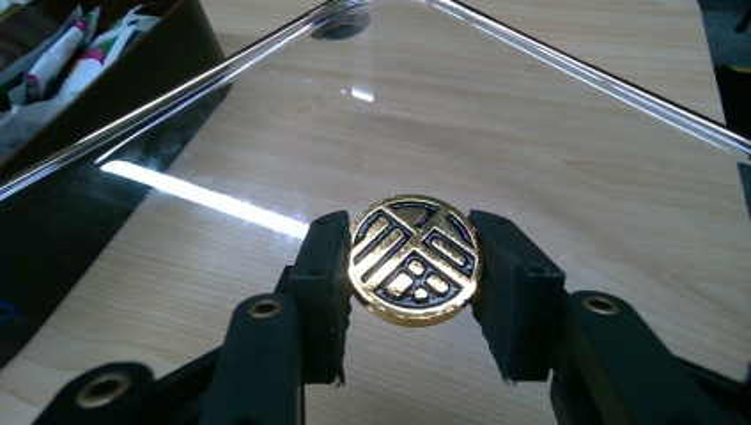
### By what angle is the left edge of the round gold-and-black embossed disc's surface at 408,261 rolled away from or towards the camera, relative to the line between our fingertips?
away by 4°

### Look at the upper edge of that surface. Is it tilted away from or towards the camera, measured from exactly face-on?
away

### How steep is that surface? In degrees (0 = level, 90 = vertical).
3°

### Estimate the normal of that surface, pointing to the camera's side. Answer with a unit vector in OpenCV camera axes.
x=-0.07, y=-0.59, z=-0.80

